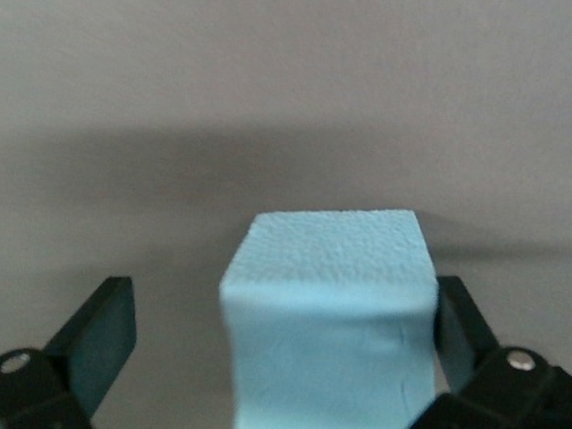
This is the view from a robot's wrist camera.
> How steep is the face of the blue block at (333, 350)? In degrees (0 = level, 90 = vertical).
1°
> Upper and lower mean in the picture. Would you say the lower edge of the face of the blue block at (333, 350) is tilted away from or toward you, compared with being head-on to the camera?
away
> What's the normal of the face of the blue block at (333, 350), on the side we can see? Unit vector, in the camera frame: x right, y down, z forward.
(-0.10, 0.36, -0.93)
